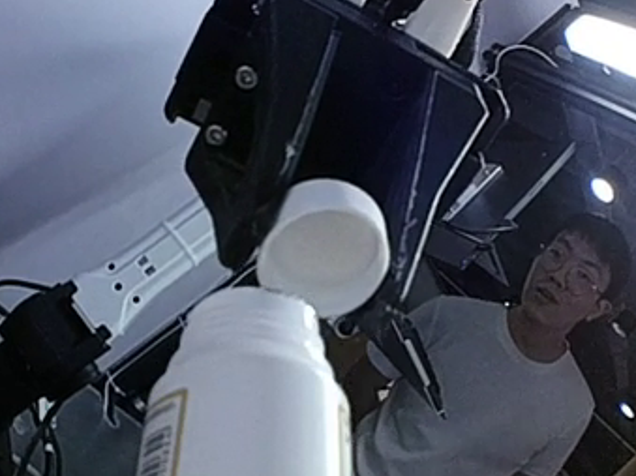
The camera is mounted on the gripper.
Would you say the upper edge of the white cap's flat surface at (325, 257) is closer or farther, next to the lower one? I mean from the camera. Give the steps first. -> Normal (right, down, forward): [0.08, 0.49, -0.87]
Result: closer
